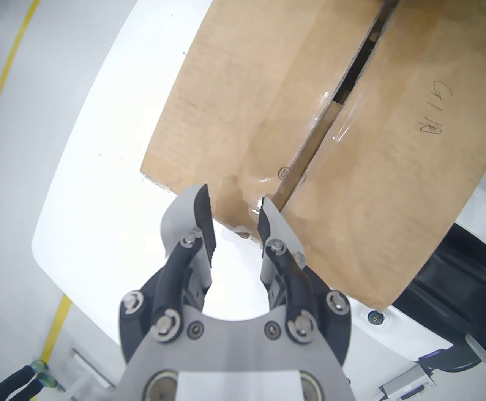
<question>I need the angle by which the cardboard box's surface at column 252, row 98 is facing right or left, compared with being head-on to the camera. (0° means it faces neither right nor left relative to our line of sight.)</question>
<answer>9° left</answer>
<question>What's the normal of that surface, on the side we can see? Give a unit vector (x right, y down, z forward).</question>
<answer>[-0.19, 0.10, -0.98]</answer>
